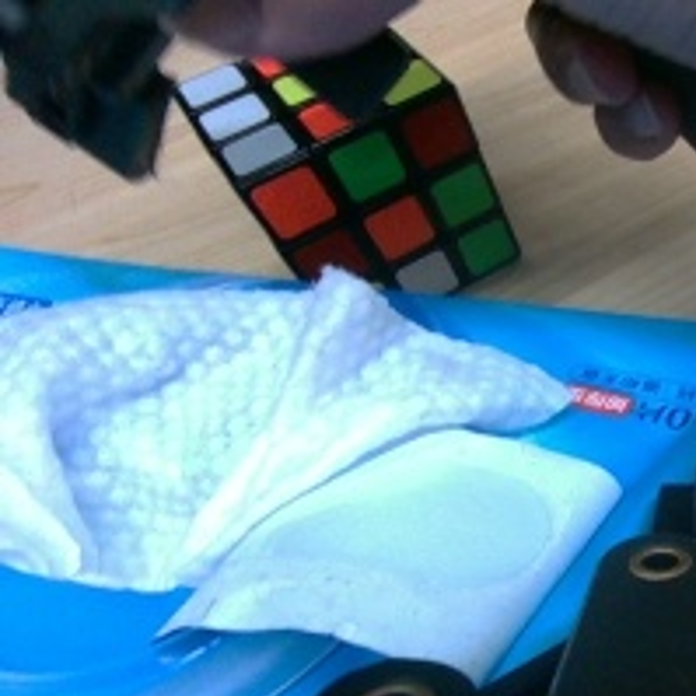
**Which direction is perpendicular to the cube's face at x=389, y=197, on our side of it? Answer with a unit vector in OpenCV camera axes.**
x=0.30, y=0.55, z=-0.78

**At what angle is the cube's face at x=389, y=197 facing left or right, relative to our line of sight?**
20 deg right

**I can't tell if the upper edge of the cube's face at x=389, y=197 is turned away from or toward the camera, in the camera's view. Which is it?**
toward the camera

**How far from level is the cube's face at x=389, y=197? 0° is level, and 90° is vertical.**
89 deg

